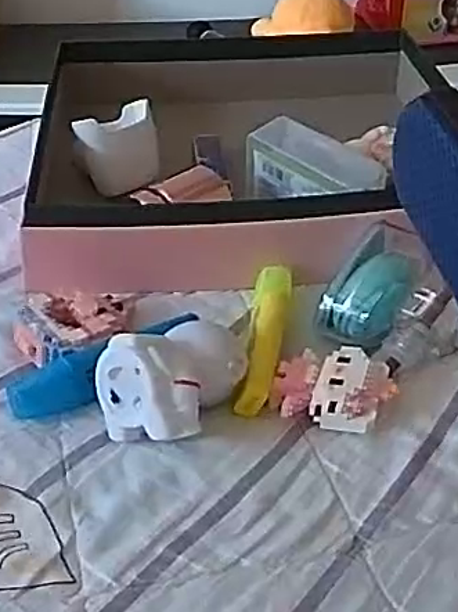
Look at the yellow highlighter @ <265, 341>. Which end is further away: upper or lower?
Upper.

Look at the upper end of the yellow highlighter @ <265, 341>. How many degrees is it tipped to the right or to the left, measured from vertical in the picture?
10° right.

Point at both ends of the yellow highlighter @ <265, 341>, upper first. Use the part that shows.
<278, 265> and <251, 416>

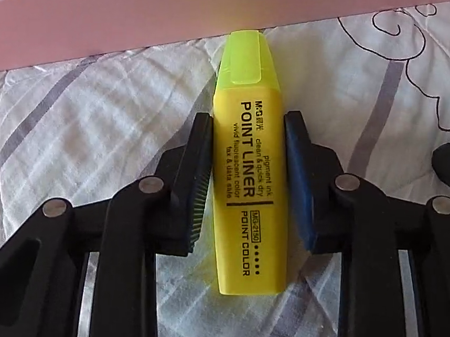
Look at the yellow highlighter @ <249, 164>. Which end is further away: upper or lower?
Upper.

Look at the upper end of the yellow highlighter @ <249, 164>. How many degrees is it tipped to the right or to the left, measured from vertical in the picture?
1° left.

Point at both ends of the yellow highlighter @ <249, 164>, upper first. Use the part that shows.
<246, 30> and <252, 294>

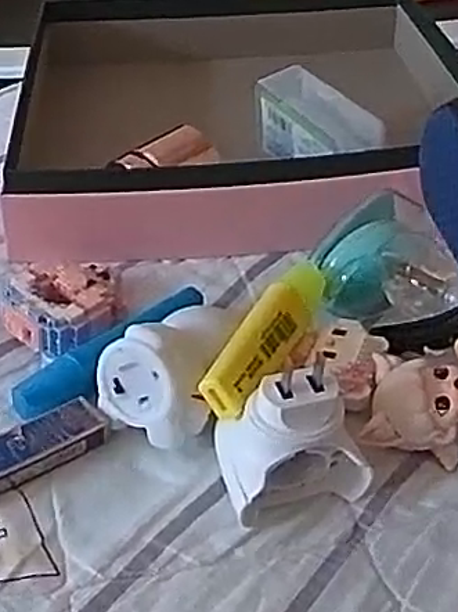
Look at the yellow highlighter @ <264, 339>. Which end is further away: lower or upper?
Upper.

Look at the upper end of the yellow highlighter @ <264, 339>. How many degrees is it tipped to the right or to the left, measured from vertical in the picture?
38° right.

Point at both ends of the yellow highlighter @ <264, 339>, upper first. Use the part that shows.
<319, 266> and <206, 410>

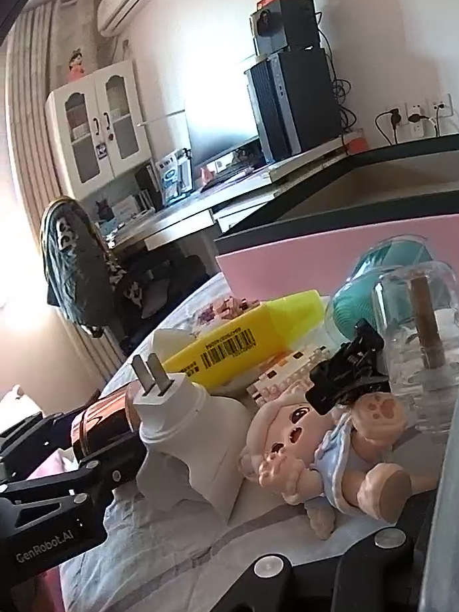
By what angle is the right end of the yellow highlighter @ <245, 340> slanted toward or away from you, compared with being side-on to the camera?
5° away.

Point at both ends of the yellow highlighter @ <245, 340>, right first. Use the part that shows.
<324, 301> and <170, 383>

